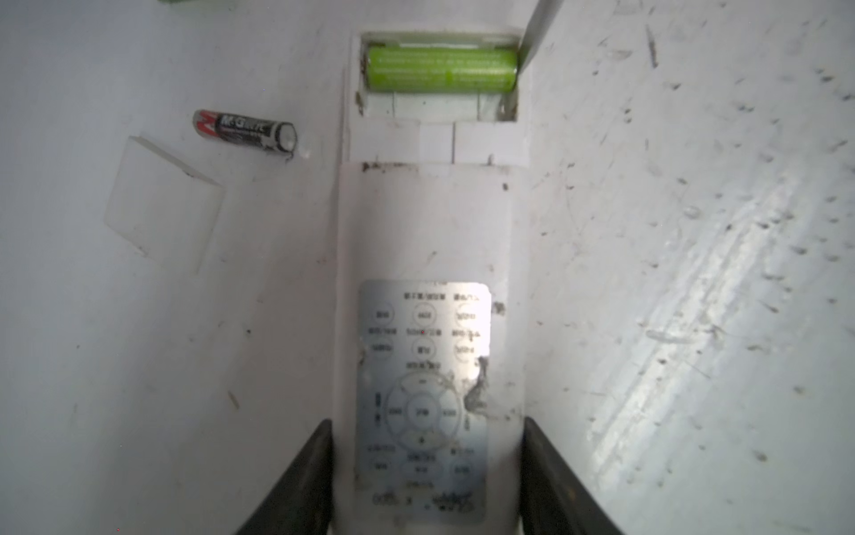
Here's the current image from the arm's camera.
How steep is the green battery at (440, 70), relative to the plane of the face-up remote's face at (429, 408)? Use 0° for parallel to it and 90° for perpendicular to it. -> 4 deg.
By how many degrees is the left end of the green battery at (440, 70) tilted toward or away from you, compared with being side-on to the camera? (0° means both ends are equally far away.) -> Away from me by 5 deg.
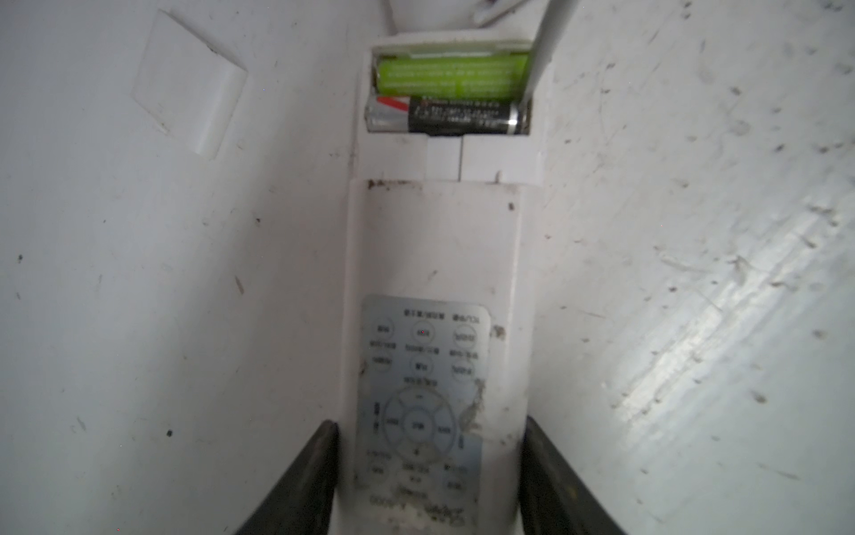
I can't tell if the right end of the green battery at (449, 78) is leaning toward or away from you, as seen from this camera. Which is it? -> Toward me.
